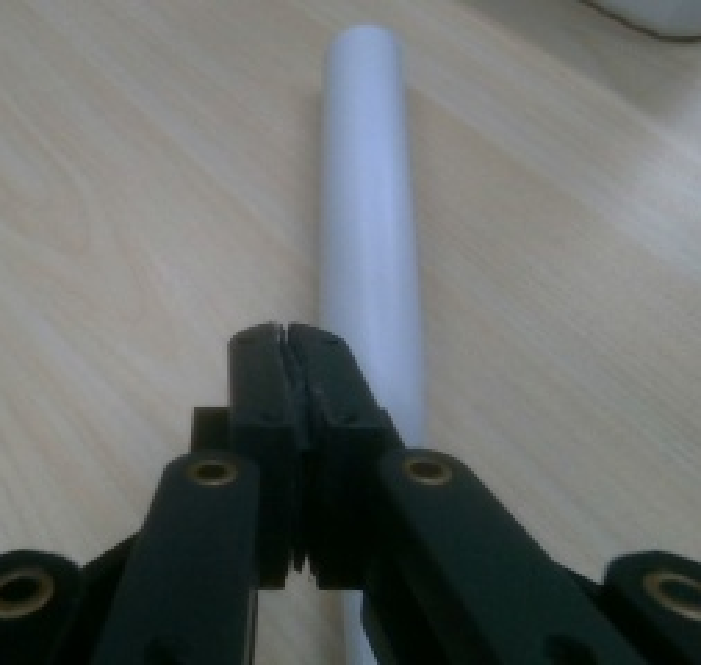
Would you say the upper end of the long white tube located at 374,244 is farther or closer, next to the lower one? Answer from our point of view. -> farther
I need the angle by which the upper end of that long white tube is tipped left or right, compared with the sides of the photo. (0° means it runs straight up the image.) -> 6 deg left
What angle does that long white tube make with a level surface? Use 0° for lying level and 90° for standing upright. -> 5 deg
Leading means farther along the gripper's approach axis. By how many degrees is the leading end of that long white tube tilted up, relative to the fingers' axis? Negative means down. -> 48
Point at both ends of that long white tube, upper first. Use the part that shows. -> 349,27 and 395,446
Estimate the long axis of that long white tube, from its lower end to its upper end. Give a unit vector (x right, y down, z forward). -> (-0.07, -0.91, 0.41)
